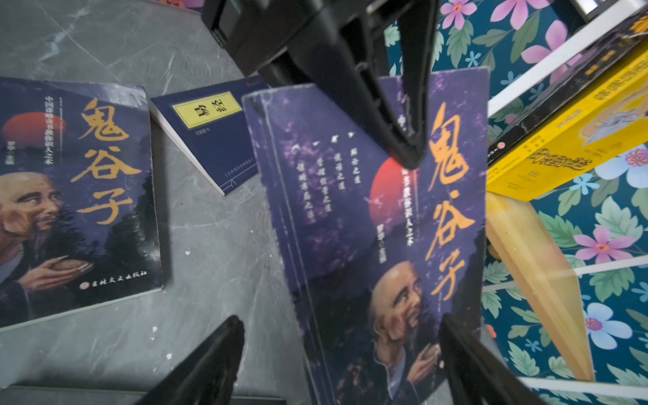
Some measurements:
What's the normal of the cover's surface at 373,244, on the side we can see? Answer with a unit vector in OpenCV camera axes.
x=0.46, y=0.21, z=-0.86
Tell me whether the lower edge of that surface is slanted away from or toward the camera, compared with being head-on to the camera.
Away.
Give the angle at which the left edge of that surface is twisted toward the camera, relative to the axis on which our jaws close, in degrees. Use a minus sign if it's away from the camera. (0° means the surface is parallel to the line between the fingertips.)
30
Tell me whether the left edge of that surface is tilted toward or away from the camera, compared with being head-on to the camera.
Toward.
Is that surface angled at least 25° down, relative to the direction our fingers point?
Nope.
